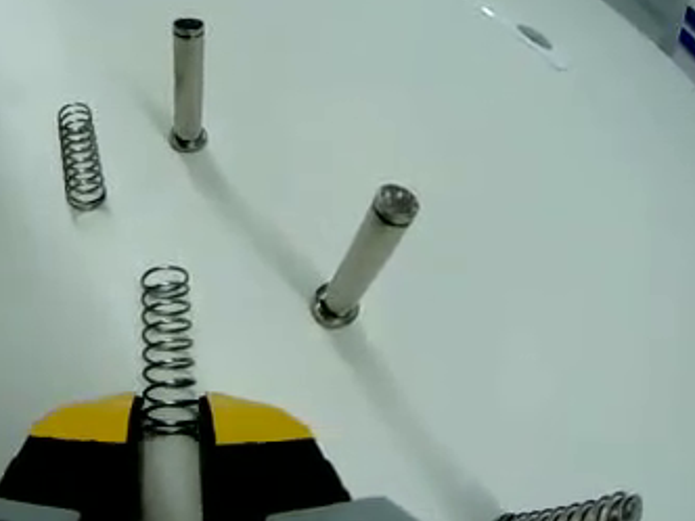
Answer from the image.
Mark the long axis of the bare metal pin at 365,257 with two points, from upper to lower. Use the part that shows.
404,187 and 321,325

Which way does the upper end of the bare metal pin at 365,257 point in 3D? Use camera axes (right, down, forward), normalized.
[0.29, -0.52, -0.80]

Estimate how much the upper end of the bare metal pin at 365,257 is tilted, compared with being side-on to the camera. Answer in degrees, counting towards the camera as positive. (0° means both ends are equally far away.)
54

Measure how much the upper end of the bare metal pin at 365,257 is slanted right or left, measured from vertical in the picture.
right by 31 degrees

